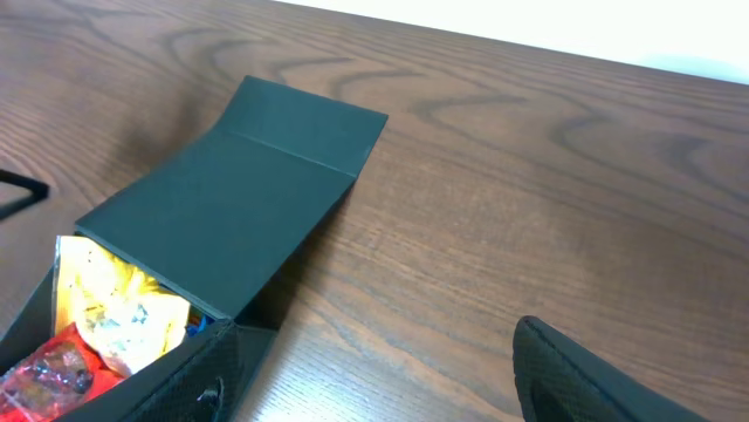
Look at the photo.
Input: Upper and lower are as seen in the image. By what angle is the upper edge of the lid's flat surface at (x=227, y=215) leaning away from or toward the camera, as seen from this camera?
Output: Away by 45°.
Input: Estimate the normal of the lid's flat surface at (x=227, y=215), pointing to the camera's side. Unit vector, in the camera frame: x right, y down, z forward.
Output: x=-0.02, y=-0.68, z=-0.73
